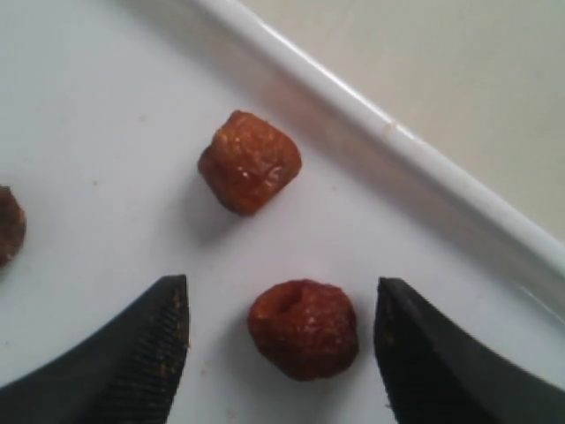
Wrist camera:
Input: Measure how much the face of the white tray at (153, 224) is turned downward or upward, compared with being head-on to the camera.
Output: 11 degrees down
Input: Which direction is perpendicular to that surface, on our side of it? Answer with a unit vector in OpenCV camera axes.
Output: x=0.03, y=0.17, z=-0.99
